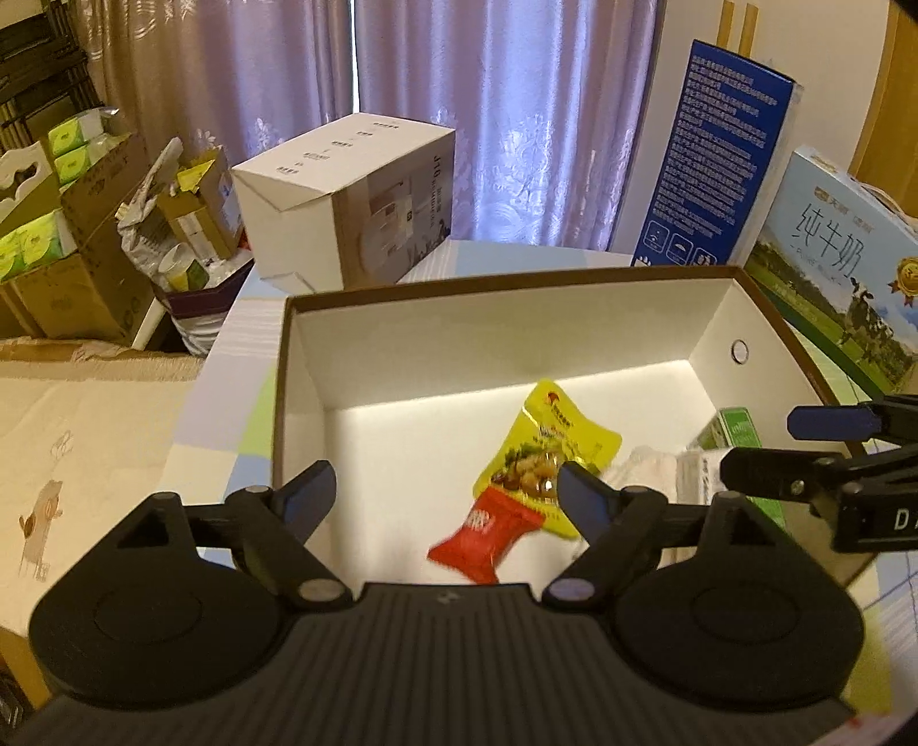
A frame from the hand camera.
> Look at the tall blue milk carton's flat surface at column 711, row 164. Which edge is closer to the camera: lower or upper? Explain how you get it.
Normal (right, down, forward): [-0.70, 0.54, -0.47]
Result: upper
